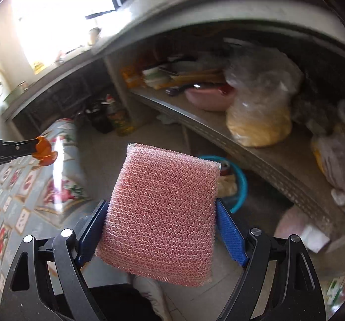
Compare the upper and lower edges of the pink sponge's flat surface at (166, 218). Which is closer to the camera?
lower
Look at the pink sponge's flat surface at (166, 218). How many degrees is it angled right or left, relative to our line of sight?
4 degrees right
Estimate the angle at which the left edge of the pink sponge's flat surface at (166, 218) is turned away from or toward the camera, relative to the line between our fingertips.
3 degrees toward
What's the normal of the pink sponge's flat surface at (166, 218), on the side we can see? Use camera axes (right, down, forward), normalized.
x=0.11, y=-0.53, z=-0.84
